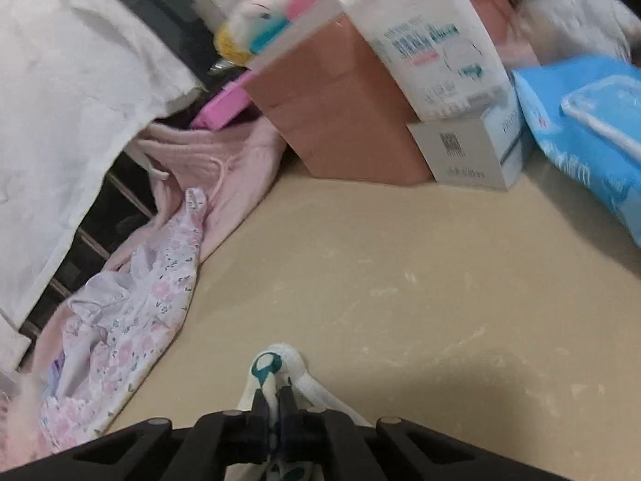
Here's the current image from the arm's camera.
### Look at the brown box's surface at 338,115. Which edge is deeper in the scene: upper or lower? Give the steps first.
Normal (right, down, forward): [-0.70, 0.67, -0.26]
Result: lower

